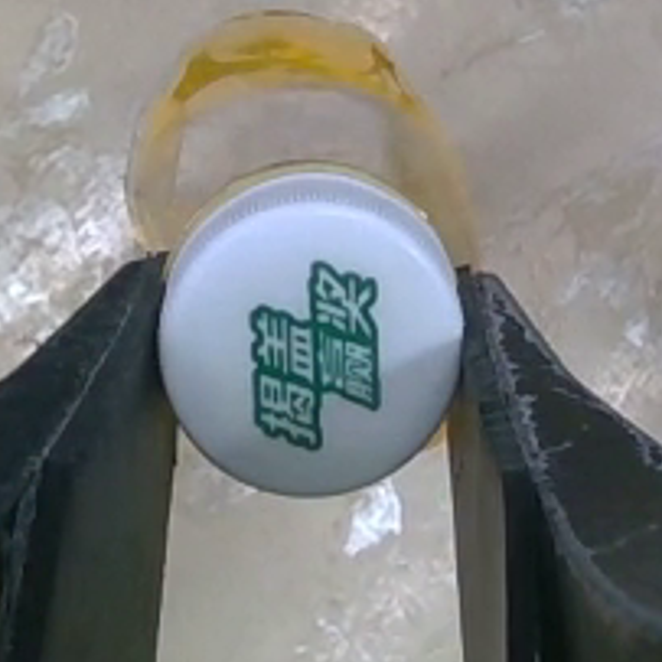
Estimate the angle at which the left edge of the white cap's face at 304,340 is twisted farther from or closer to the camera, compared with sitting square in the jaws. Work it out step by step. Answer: Normal (right, down, forward): (0.01, 0.23, -0.97)
Line between the fingertips: (1.00, 0.01, -0.02)
Result: 2° closer
